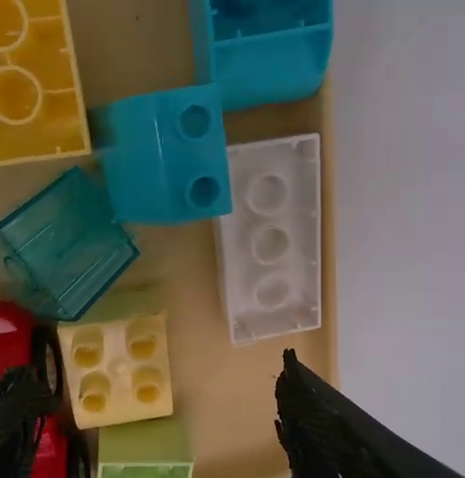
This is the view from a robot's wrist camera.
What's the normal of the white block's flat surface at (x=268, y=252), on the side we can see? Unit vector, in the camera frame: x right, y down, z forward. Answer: [0.30, 0.30, -0.91]
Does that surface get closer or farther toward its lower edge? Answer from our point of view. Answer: Farther
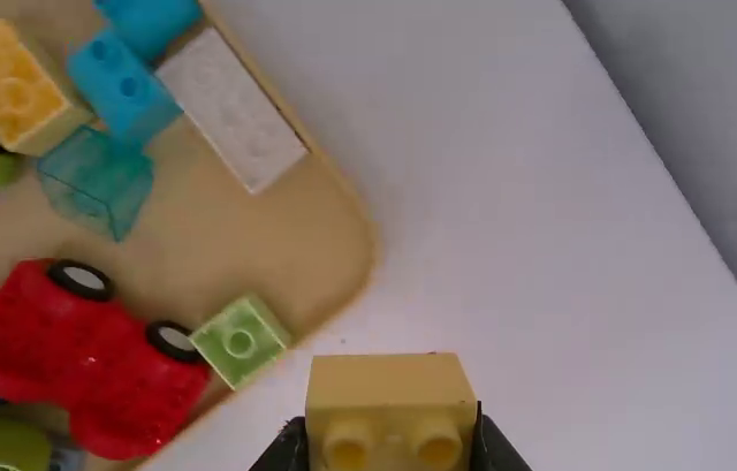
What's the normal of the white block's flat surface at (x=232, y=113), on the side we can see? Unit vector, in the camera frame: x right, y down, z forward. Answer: [0.07, 0.08, -0.99]
